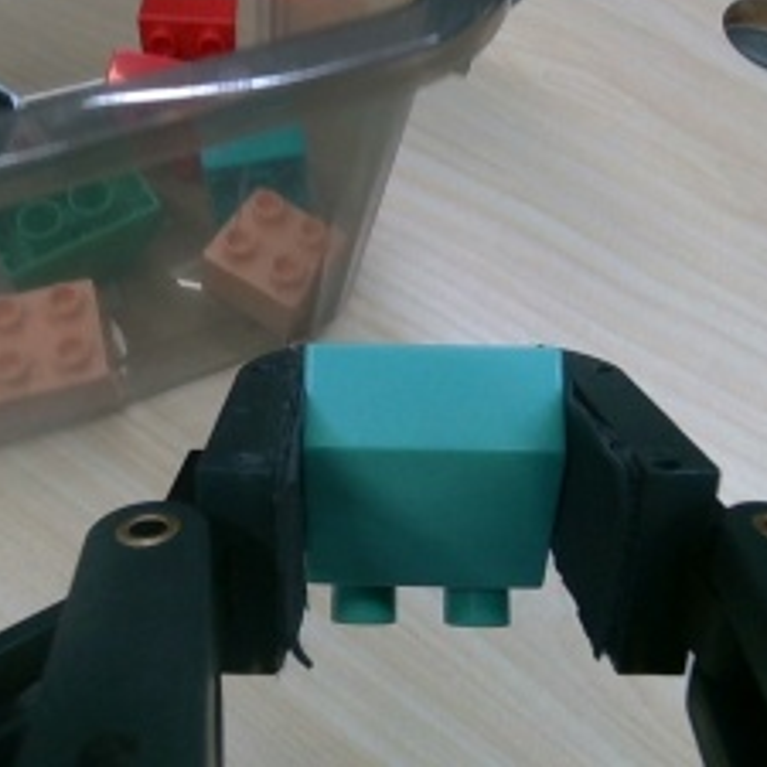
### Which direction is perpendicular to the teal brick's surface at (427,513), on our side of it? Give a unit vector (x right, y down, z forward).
x=-0.01, y=0.39, z=-0.92

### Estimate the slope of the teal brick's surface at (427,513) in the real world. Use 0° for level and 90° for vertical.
47°

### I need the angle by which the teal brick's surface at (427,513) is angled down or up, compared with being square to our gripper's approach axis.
down by 3°

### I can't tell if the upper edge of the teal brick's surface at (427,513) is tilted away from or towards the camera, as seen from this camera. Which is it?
towards

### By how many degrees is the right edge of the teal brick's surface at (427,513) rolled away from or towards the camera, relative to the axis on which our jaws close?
towards by 3°

